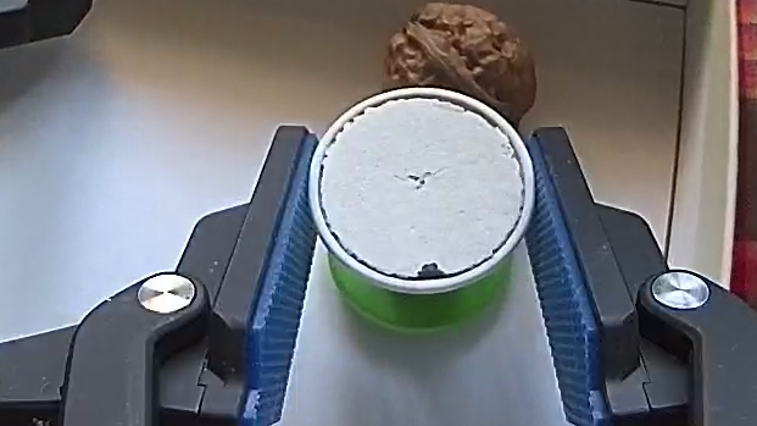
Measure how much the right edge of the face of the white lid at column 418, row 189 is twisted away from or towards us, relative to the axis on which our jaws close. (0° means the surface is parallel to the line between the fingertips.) Towards by 3 degrees
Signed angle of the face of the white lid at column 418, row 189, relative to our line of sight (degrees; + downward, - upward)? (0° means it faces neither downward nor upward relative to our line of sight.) -23
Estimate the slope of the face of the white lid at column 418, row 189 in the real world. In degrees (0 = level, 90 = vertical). 2 degrees
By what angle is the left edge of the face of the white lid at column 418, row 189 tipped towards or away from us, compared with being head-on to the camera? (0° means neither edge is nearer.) Away by 3 degrees
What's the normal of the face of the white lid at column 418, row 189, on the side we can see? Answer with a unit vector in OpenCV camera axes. (-0.09, -0.36, -0.93)
